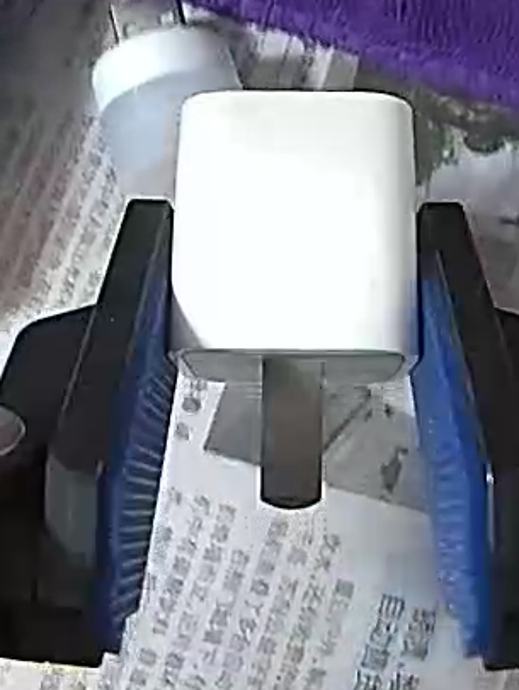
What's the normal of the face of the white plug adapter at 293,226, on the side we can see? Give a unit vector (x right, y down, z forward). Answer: x=-0.08, y=-0.09, z=-0.99
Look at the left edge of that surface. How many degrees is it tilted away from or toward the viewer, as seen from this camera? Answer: away from the viewer by 3°
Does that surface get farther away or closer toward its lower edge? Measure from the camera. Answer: closer
